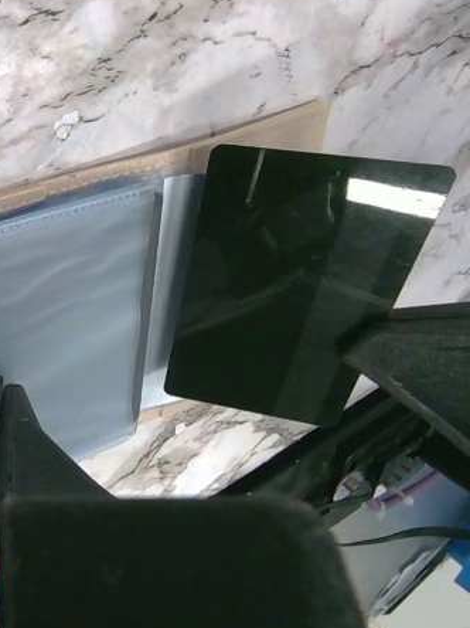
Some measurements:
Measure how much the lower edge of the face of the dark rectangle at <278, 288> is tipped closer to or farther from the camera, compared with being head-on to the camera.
27° farther
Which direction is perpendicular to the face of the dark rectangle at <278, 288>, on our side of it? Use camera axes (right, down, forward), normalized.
x=0.02, y=0.49, z=-0.87
